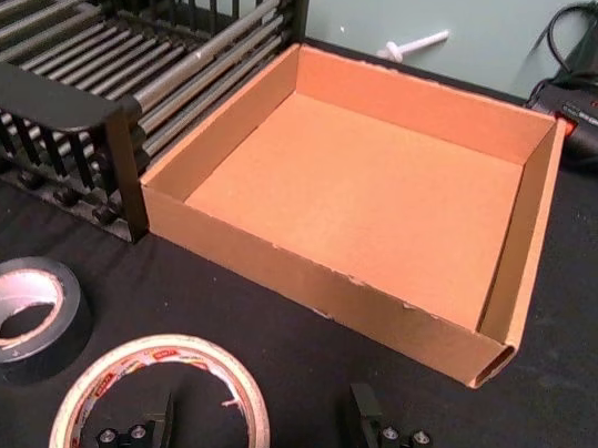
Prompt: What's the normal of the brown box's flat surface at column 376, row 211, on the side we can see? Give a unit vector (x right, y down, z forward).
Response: (0.10, -0.71, -0.70)

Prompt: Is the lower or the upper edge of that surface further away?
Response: upper

